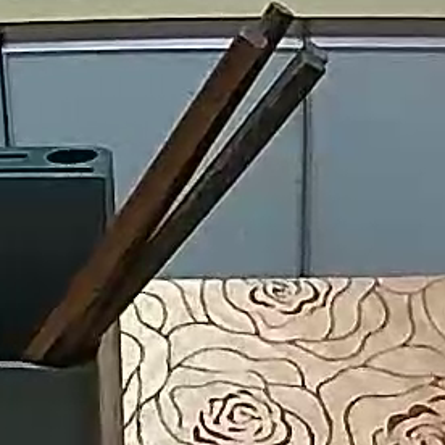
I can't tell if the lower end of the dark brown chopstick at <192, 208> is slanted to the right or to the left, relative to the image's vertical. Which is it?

left

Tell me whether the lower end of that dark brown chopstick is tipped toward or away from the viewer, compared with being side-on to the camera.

away

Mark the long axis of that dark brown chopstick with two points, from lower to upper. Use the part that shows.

<60, 363> and <321, 51>

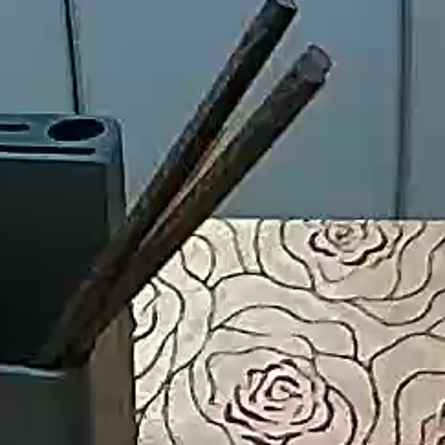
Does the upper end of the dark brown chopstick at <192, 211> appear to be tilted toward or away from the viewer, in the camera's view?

toward

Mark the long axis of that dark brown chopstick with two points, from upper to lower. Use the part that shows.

<324, 52> and <54, 365>

